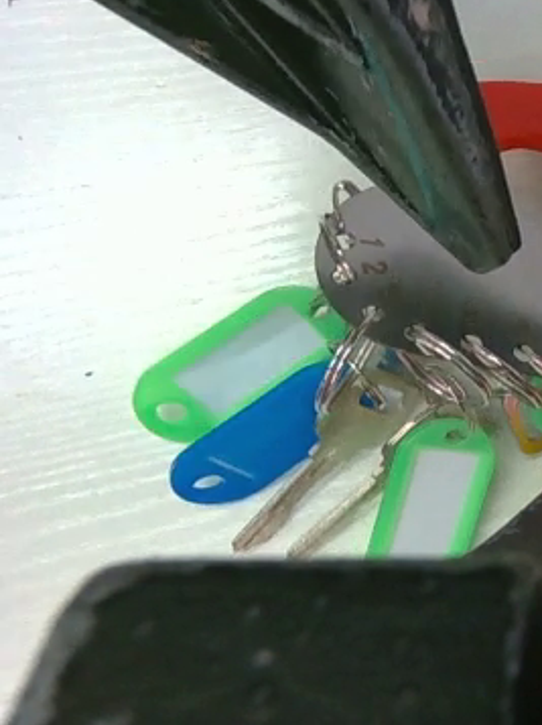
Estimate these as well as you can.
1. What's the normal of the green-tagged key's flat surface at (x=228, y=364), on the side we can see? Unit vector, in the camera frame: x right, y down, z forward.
(-0.24, -0.08, -0.97)
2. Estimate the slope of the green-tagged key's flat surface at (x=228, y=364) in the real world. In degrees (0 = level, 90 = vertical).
1°
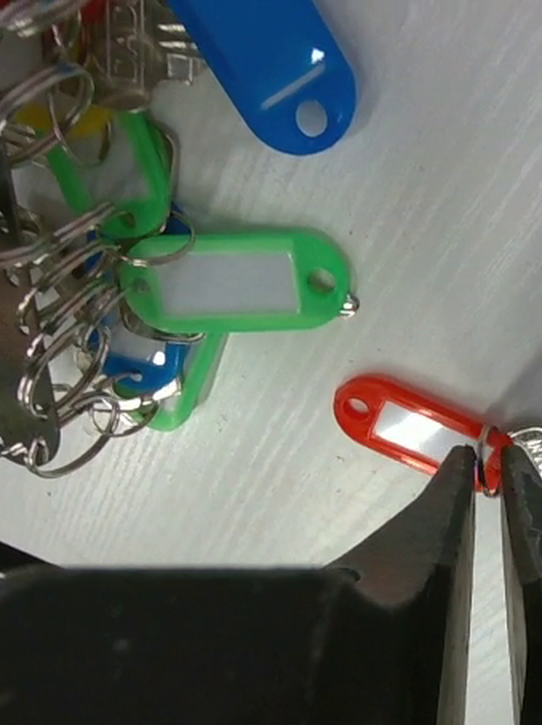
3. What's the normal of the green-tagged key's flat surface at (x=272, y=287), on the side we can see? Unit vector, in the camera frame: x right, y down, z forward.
(-0.26, 0.46, -0.85)
